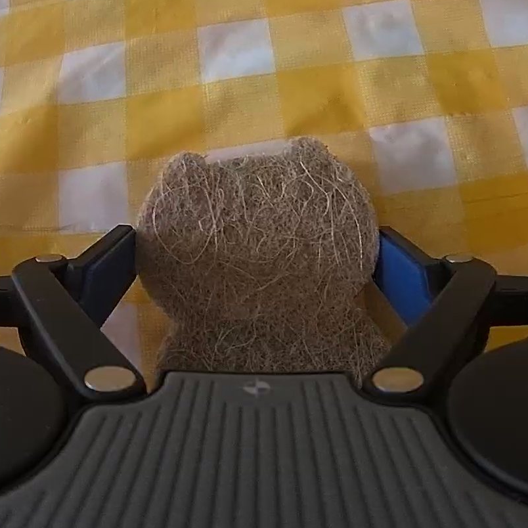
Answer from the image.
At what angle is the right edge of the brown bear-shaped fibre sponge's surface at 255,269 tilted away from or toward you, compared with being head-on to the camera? Toward by 4°
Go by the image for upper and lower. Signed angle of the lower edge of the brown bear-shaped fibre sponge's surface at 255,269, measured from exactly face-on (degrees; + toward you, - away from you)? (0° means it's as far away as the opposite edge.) 4
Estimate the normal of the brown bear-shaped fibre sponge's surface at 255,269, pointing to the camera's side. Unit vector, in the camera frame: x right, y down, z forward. x=-0.06, y=-0.09, z=-0.99
